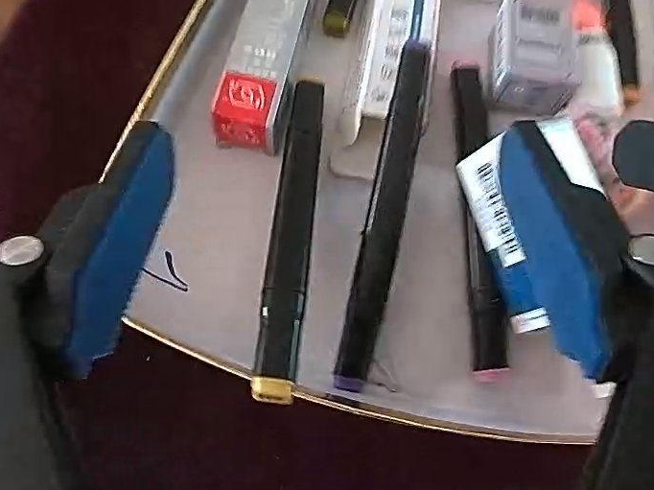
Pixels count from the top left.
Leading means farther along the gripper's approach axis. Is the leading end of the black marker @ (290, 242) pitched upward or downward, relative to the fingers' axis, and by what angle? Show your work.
Ends: upper (311, 80); lower (270, 402)
Axis, lower to upper (right, down, forward): [0.07, -0.88, 0.47]
Fingers: [-0.01, -0.66, 0.75]
Result: Up by 21°
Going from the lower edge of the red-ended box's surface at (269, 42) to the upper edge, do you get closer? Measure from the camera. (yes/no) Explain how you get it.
Normal (right, down, forward): [0.04, -0.23, -0.97]
Result: No
